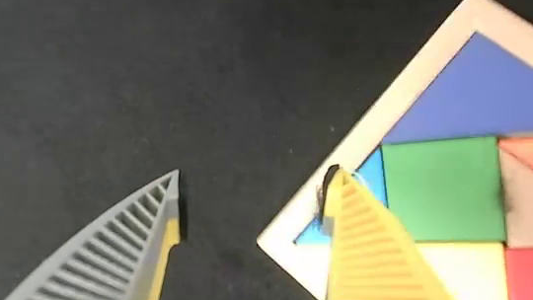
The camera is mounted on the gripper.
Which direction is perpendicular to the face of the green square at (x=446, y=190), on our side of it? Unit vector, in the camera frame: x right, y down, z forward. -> x=-0.21, y=0.14, z=-0.97
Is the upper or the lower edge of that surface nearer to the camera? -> The upper edge
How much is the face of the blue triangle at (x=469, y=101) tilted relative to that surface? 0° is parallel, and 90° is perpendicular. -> 1 degree
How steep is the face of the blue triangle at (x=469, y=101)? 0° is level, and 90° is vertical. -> 1 degree
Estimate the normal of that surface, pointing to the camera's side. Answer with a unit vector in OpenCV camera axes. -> x=-0.20, y=0.16, z=-0.97
